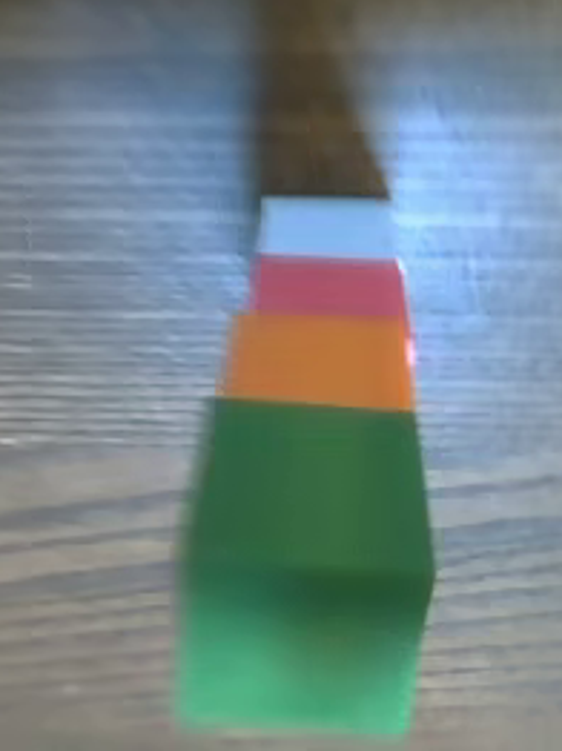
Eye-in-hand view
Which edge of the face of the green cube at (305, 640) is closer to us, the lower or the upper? Upper
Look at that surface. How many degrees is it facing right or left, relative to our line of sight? 5 degrees left
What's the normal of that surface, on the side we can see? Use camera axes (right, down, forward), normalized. (-0.09, 0.42, -0.90)
